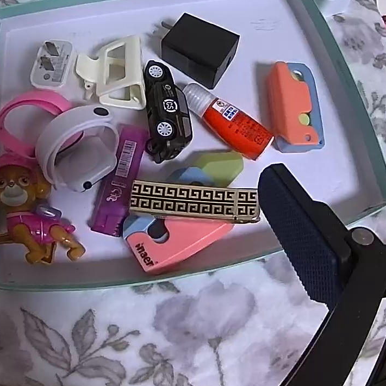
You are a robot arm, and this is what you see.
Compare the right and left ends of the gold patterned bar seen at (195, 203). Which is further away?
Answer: The right end.
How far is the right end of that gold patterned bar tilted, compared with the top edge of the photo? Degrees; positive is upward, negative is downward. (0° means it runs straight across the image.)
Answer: -5
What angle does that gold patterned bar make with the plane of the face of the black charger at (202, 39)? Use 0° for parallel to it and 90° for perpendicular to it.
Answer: 7 degrees.
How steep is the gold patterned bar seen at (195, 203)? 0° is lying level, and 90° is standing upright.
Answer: 1 degree.
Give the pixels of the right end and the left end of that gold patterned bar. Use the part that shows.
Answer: (261, 206) and (130, 195)
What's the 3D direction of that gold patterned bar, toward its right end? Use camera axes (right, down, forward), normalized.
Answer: x=0.99, y=0.10, z=0.13
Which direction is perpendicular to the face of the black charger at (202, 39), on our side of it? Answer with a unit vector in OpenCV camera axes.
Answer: x=0.03, y=-0.21, z=-0.98
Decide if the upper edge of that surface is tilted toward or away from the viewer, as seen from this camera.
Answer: Away from the viewer.
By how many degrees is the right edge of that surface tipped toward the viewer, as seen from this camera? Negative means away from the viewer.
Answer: -2
